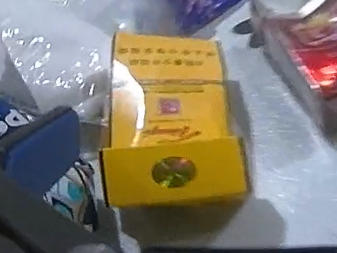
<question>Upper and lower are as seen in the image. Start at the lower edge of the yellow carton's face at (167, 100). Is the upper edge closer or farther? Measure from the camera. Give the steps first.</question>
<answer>Normal (right, down, forward): [0.00, -0.73, -0.68]
Result: farther</answer>
